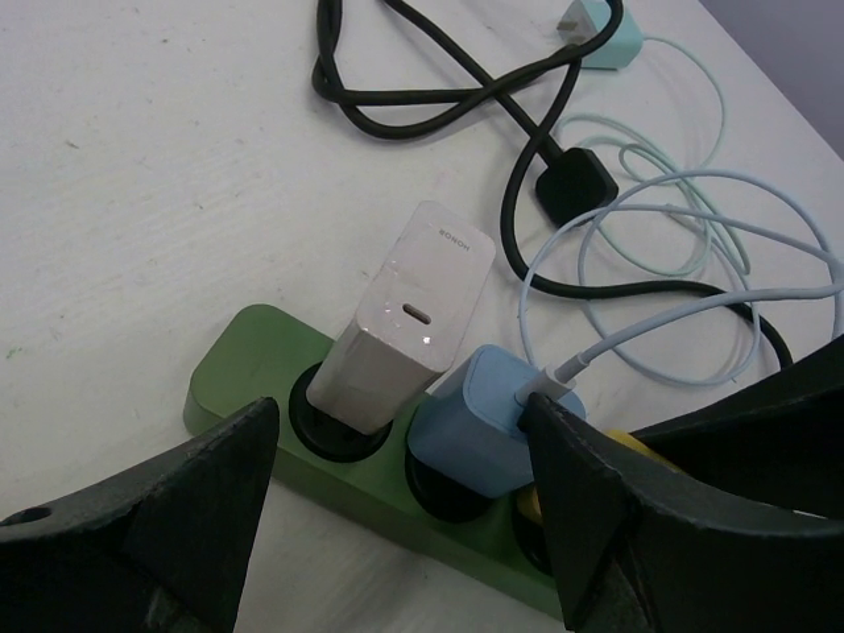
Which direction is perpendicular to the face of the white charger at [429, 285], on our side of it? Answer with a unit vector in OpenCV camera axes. (0.34, -0.38, -0.86)
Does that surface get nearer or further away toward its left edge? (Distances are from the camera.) Nearer
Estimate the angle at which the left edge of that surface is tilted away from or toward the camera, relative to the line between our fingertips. 20 degrees toward
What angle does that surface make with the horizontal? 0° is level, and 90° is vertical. 1 degree
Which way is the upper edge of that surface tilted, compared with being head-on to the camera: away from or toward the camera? Away
